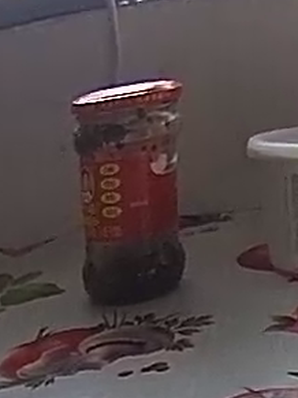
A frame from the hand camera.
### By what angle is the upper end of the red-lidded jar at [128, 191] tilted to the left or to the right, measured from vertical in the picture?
To the left by 3 degrees

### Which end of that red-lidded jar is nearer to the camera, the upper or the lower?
The upper end

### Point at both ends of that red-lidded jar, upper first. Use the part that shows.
[124, 81] and [137, 303]

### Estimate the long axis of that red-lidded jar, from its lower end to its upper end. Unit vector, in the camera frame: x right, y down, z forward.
x=-0.11, y=-0.97, z=-0.20

